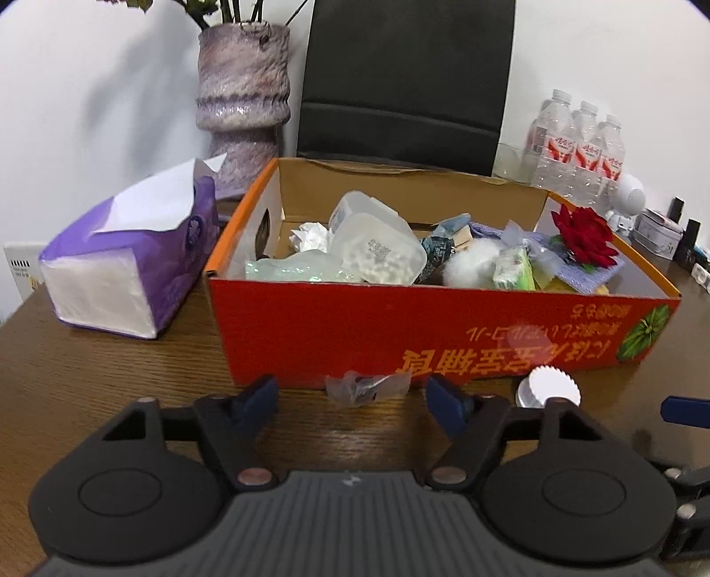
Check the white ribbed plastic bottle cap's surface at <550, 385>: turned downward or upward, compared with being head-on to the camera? Upward
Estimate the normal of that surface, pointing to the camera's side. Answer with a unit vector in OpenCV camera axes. x=0.05, y=-0.82, z=-0.57
